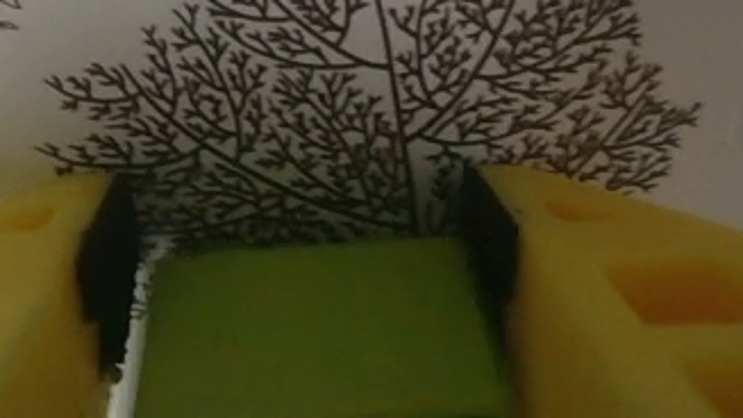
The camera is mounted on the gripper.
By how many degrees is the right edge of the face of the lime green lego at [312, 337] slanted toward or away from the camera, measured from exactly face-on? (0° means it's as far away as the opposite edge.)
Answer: 0°.
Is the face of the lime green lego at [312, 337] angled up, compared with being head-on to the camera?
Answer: Yes.
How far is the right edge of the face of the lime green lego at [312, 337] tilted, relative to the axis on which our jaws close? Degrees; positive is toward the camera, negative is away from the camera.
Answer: 0
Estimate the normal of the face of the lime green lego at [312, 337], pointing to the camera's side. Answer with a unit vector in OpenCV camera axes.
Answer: [0.04, -0.74, -0.67]
